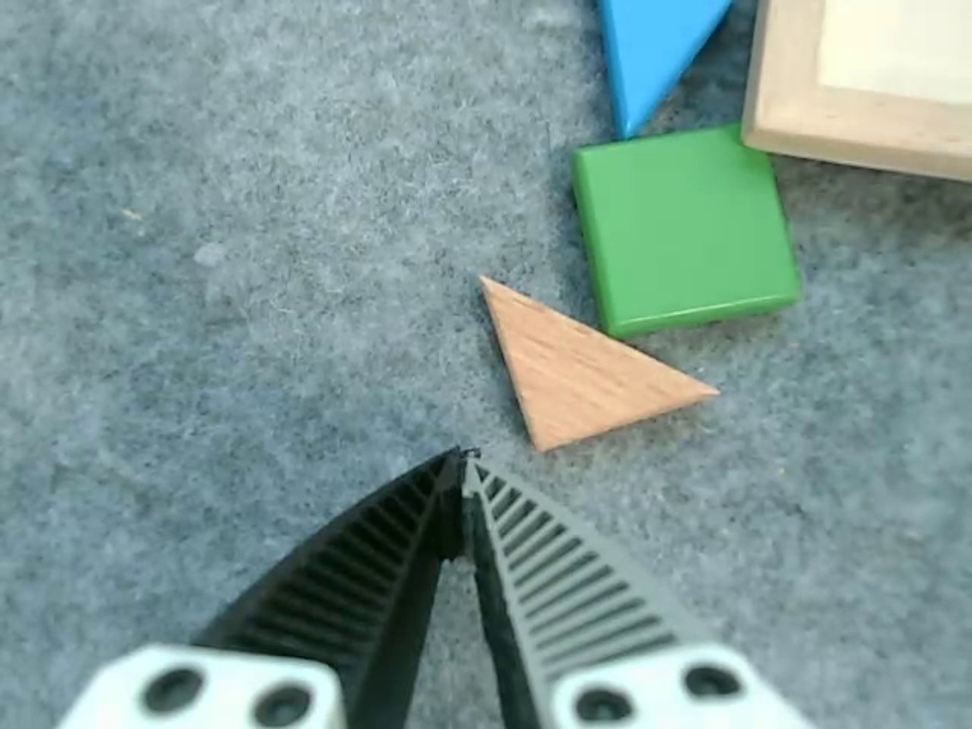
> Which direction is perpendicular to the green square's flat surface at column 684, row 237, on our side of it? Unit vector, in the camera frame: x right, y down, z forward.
[-0.03, -0.09, -1.00]
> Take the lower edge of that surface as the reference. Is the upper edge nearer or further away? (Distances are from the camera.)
further away
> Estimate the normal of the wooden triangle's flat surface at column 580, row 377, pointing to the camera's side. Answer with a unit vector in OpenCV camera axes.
[-0.07, -0.07, -1.00]
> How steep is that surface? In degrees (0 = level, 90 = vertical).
1°
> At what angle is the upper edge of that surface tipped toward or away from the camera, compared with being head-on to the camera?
3° away
